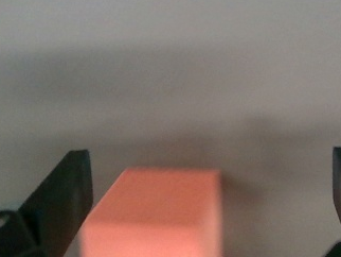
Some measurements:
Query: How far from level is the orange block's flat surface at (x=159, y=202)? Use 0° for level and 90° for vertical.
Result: 87°
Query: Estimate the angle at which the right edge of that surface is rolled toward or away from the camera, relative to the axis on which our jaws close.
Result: 2° away
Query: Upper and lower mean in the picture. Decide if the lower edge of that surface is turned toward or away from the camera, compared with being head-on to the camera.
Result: toward
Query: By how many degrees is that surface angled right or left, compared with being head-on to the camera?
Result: 4° left
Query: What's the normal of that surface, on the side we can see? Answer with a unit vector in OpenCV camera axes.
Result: [-0.01, -0.96, -0.29]
